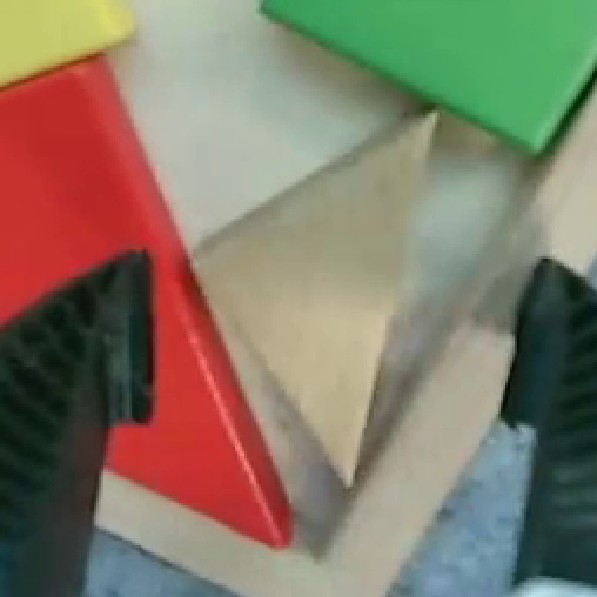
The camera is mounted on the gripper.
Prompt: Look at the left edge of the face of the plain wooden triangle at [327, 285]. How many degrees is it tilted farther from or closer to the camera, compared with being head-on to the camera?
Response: 4 degrees farther from the camera

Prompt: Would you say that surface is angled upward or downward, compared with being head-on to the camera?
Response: downward

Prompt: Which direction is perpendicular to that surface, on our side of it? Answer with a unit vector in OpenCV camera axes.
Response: (-0.09, 0.46, -0.89)

